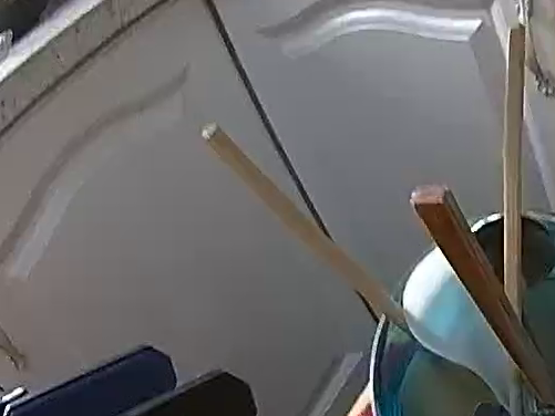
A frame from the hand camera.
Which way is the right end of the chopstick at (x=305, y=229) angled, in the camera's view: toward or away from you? Away
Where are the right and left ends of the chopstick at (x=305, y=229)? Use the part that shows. (x=411, y=328) and (x=204, y=126)
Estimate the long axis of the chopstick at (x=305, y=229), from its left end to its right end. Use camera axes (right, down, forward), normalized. x=0.70, y=0.66, z=0.25
